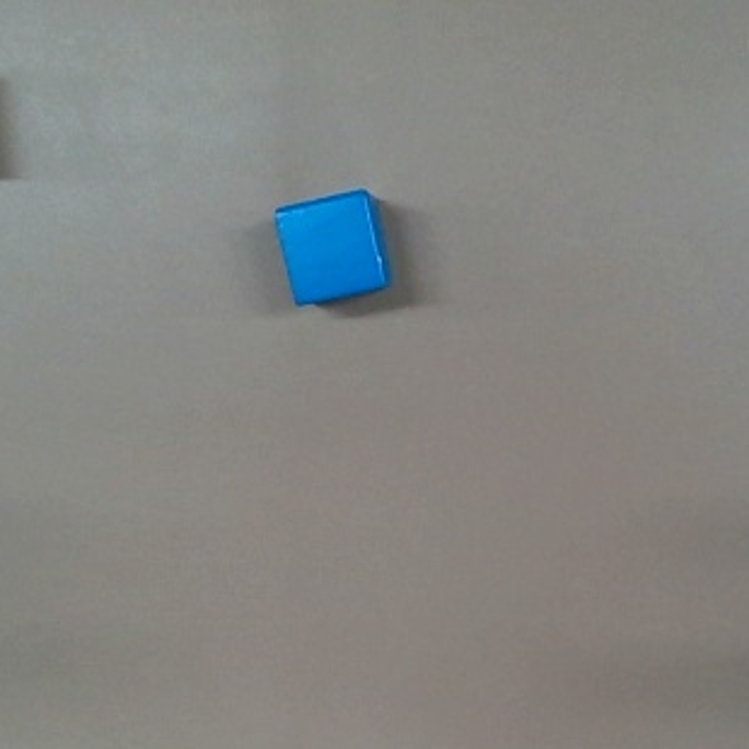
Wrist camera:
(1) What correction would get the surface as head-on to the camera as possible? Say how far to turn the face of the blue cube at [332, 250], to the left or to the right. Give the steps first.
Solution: Normal (right, down, forward): [-0.11, 0.09, -0.99]
Result: Turn it right by 9°.
